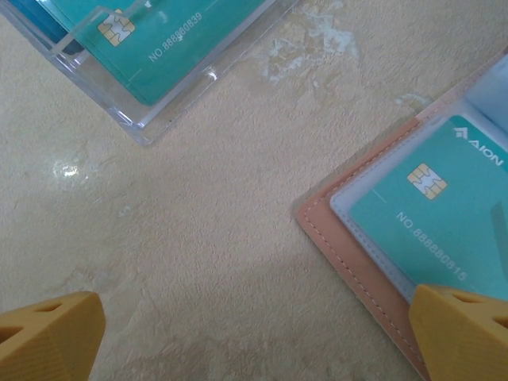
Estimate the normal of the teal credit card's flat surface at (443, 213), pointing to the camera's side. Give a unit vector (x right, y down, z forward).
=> [-0.19, -0.23, -0.95]
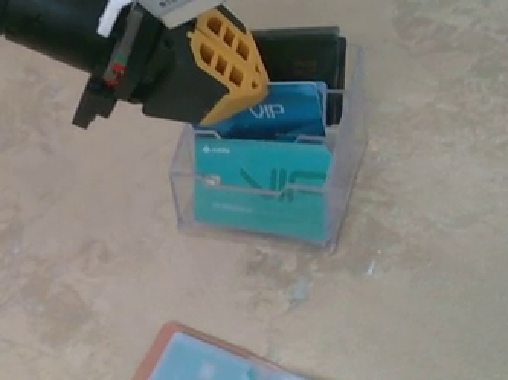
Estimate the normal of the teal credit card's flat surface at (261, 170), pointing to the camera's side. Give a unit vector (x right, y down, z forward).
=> [-0.35, 0.12, -0.93]
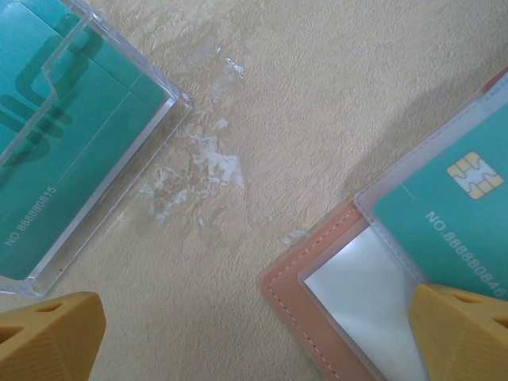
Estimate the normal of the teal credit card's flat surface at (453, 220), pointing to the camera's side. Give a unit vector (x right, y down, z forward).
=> [-0.40, -0.07, -0.91]
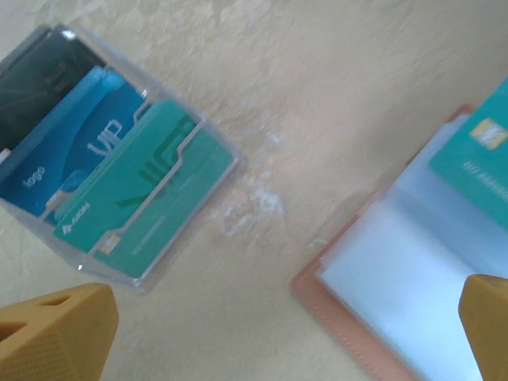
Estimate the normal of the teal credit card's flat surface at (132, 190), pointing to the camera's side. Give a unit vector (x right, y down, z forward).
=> [0.39, 0.17, -0.90]
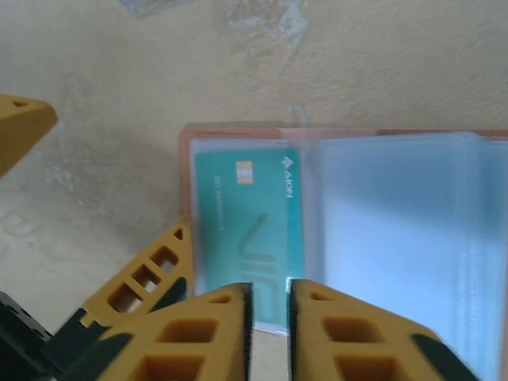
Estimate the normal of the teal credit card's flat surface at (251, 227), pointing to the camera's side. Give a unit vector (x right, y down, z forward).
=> [-0.47, 0.16, -0.87]
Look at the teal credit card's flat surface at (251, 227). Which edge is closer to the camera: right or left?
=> right
